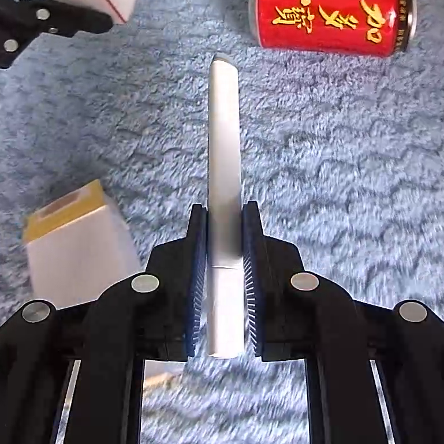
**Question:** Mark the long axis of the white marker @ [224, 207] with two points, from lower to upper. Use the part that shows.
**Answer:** [226, 358] and [223, 55]

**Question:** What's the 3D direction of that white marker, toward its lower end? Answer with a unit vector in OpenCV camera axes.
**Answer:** x=0.01, y=0.98, z=-0.22

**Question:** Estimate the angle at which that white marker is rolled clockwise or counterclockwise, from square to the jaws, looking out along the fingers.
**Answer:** 1 degree CCW

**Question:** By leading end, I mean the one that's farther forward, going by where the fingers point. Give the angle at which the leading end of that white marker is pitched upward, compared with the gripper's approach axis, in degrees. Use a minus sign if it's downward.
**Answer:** 48

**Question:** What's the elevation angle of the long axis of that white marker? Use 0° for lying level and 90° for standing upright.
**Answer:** 5 degrees

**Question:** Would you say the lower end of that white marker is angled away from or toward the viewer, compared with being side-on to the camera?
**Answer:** toward

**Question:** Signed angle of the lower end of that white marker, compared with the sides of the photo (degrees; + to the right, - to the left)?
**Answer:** 1

